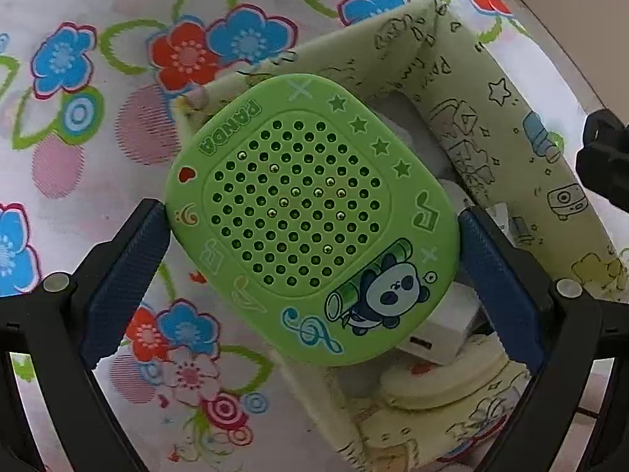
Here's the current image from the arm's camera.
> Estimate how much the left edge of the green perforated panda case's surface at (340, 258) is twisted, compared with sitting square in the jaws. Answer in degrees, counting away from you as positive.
1
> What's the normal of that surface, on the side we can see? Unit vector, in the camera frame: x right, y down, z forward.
(0.00, 0.05, -1.00)
